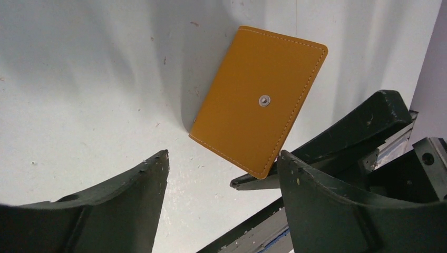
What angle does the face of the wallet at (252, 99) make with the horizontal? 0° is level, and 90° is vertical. 74 degrees
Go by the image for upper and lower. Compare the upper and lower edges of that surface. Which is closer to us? lower
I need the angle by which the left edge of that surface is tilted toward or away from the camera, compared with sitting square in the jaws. away by 31 degrees
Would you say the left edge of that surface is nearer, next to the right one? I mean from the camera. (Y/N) N
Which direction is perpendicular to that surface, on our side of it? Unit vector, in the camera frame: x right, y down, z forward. x=-0.52, y=-0.19, z=-0.83
